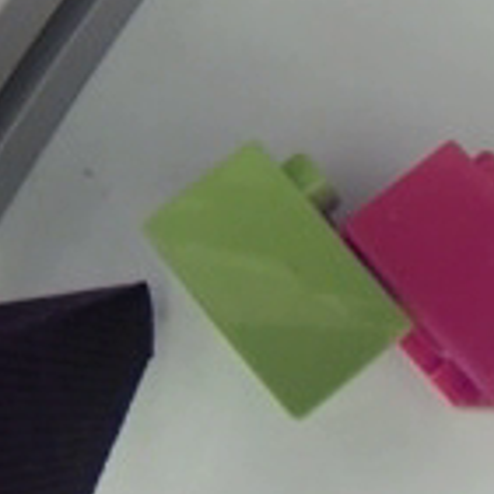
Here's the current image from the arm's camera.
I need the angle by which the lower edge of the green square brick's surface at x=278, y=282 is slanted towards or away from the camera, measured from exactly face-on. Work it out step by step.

Normal (right, down, forward): x=-0.08, y=-0.18, z=-0.98
Result: 8° towards the camera.

